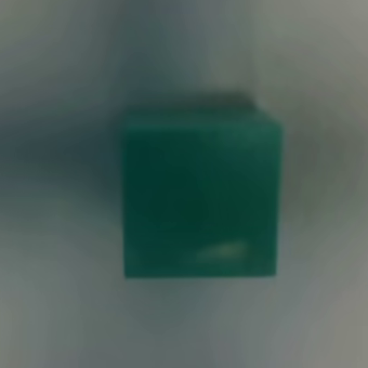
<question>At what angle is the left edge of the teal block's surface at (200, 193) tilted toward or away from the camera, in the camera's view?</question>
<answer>1° toward</answer>
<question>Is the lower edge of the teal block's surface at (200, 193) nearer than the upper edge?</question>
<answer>Nope</answer>
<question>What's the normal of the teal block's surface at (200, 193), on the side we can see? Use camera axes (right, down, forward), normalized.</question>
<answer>(0.00, 0.21, -0.98)</answer>
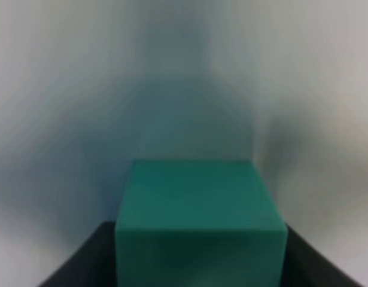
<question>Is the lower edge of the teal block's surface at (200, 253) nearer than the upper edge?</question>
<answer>Nope</answer>
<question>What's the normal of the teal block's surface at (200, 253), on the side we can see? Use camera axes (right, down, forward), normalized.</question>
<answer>(0.06, 0.28, -0.96)</answer>
